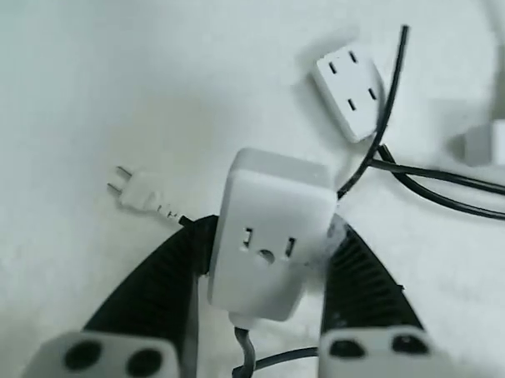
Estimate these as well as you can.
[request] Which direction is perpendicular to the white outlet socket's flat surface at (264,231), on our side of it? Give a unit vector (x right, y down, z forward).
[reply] (-0.14, 0.40, -0.90)
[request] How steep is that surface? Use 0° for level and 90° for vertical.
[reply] 24 degrees.
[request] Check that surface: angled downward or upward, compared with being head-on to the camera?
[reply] Down.
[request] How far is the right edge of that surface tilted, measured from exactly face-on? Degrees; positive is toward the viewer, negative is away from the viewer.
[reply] 7
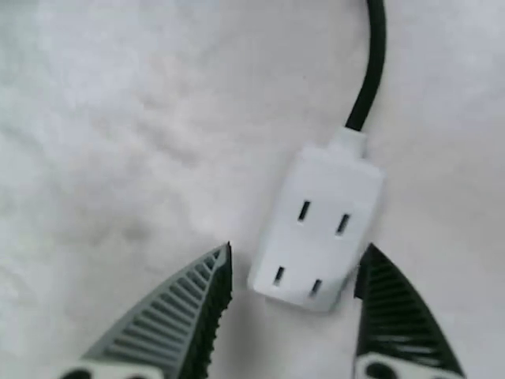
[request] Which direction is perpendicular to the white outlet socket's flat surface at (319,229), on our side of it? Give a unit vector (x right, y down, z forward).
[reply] (-0.13, 0.26, -0.96)
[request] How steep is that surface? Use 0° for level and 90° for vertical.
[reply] 1 degree.
